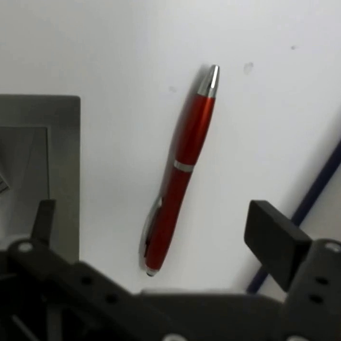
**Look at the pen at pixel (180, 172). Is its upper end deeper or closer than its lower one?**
Closer.

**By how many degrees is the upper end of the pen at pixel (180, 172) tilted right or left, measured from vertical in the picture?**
Right by 18°.

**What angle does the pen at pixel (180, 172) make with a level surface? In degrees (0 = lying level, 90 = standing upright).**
2°.

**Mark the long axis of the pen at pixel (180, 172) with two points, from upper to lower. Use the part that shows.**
(216, 65) and (147, 274)

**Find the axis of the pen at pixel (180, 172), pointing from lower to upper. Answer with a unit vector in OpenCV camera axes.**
[0.27, -0.88, -0.38]

